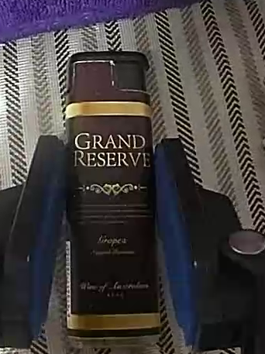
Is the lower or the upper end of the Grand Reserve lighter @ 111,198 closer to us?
the lower end
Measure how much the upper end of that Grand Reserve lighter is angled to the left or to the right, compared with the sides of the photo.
to the left by 2 deg
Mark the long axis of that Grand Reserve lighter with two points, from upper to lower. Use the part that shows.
105,51 and 116,344
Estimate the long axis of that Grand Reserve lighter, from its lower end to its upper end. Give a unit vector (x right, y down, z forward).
x=-0.05, y=-0.98, z=0.17
